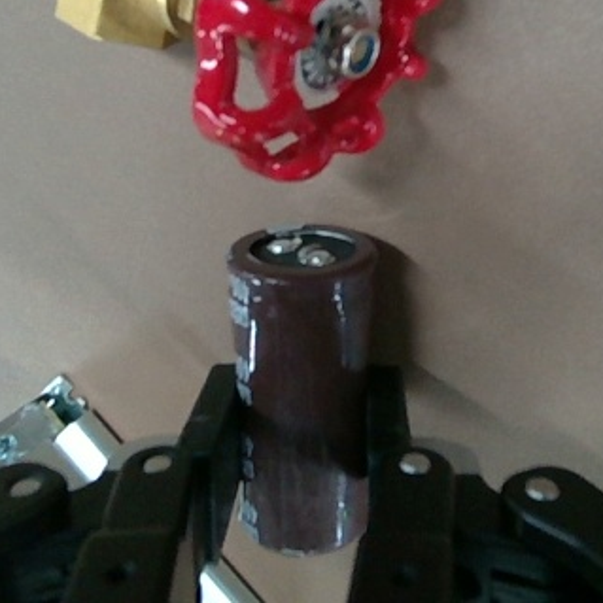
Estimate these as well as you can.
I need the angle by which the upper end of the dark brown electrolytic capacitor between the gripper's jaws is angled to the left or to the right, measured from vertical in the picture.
Right by 1°
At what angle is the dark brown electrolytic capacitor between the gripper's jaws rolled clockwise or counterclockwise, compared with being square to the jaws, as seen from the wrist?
CW by 2°
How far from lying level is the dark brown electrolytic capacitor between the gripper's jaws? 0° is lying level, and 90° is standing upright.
2°
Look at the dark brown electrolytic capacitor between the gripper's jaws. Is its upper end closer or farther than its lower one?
Closer
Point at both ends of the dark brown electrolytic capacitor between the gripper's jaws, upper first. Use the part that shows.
(303, 225) and (300, 553)
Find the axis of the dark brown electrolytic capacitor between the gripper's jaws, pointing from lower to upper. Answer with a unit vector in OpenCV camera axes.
[0.00, -0.92, -0.40]
